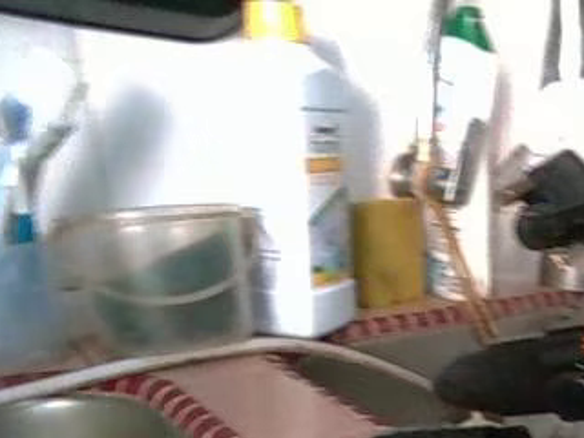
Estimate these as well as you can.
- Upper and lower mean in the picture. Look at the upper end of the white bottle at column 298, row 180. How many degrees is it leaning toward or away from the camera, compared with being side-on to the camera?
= 2 deg toward
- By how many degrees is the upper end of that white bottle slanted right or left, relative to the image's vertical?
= 7 deg left
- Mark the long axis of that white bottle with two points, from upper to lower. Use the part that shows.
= column 278, row 0 and column 316, row 336
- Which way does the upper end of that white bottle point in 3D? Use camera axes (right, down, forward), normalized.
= x=-0.08, y=-0.99, z=-0.08
